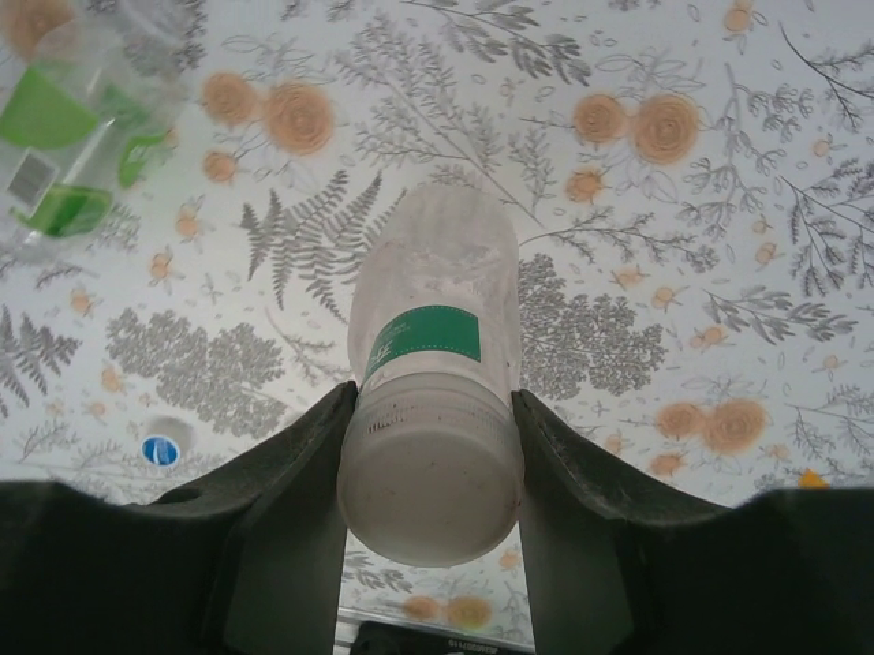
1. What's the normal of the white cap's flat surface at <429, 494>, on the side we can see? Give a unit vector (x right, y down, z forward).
x=-0.02, y=0.38, z=-0.92
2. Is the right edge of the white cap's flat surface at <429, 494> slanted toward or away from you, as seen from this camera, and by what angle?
2 degrees toward
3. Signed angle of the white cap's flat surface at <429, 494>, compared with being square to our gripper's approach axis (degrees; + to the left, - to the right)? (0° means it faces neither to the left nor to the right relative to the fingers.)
1
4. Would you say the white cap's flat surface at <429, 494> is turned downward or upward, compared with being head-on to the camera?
down
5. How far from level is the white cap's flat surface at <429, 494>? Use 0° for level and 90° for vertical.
1 degree
